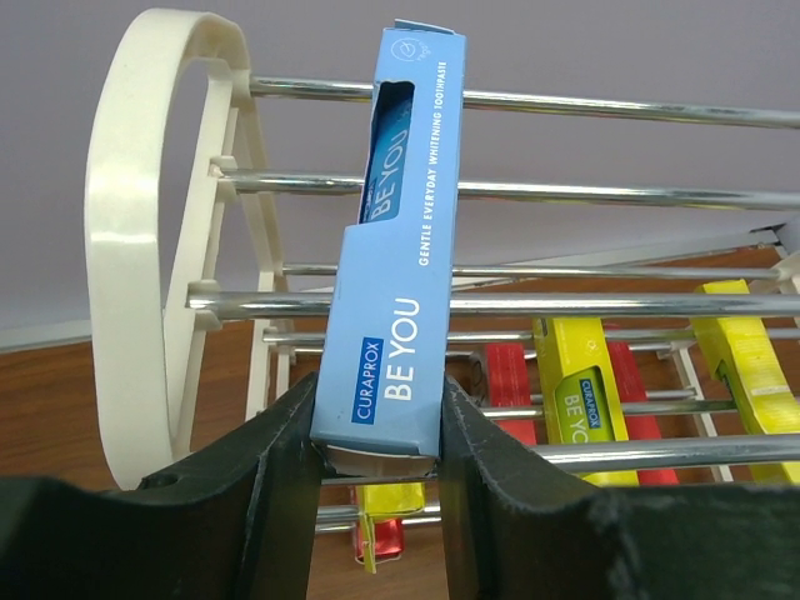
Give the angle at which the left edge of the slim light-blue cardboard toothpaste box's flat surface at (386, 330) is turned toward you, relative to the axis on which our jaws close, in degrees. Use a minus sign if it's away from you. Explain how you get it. Normal (right, down, forward): (0.04, -0.47, -0.88)
Line between the fingertips: (1.00, 0.00, 0.00)
Result: 2
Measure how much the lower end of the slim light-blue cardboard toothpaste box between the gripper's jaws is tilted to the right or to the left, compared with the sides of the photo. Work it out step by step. Ends: lower (372, 476); upper (427, 24)
Result: 7° left.
